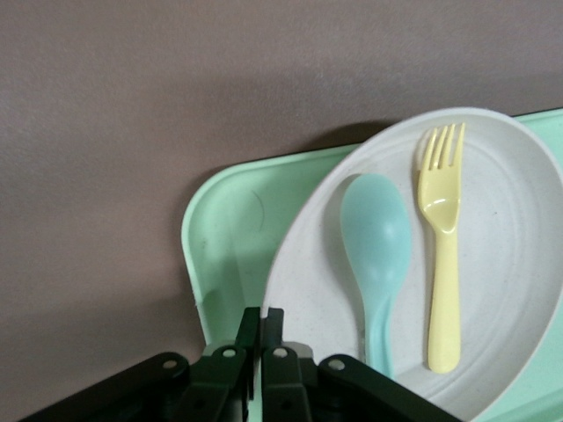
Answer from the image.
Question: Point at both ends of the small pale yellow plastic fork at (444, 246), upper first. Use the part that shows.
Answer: (439, 125) and (447, 374)

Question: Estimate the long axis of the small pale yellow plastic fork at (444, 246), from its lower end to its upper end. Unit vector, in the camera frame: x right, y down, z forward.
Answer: [-0.17, -0.95, -0.28]

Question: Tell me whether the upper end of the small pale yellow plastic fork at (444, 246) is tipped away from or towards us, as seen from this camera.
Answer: Towards

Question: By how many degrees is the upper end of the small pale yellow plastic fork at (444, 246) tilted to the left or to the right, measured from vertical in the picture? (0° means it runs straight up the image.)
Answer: 2 degrees left

